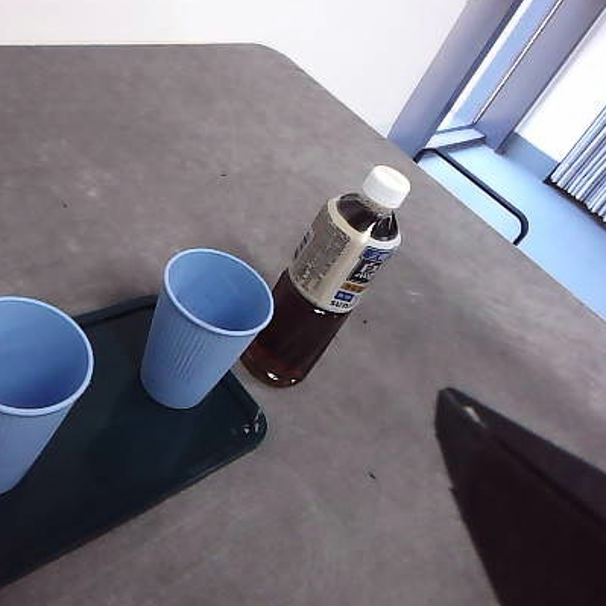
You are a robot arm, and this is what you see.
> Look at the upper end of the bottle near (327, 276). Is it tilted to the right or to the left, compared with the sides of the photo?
right
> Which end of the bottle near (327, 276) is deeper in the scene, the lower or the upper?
lower
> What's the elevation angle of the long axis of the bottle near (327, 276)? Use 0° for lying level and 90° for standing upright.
84 degrees
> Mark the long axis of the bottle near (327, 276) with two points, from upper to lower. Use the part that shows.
(389, 166) and (267, 384)
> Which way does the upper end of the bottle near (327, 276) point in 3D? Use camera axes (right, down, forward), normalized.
x=0.36, y=-0.67, z=-0.64
